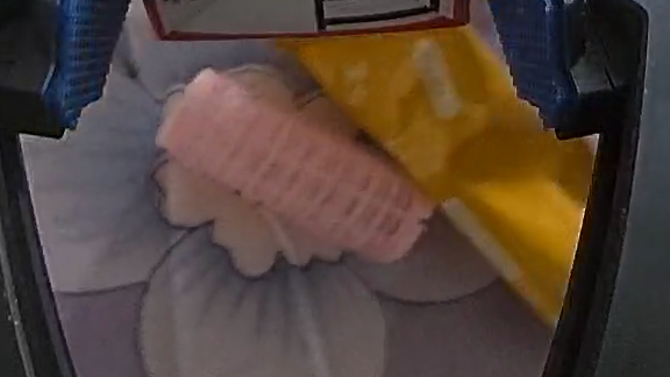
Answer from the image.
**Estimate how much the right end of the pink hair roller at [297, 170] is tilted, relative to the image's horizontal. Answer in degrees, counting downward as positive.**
30

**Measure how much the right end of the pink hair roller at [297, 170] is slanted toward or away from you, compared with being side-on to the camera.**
6° away.

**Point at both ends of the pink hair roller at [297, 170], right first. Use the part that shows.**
[421, 234] and [179, 97]

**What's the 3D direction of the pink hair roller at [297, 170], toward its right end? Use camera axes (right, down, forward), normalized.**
(0.84, 0.51, 0.15)

